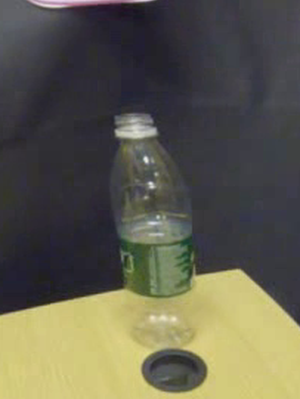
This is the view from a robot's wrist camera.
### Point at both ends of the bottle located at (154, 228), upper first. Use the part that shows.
(133, 112) and (161, 346)

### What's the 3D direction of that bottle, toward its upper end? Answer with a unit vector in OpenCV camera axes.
[-0.07, -0.99, -0.13]

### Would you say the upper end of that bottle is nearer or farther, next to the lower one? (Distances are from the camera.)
Nearer.

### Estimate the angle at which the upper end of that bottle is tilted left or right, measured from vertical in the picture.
7° left.

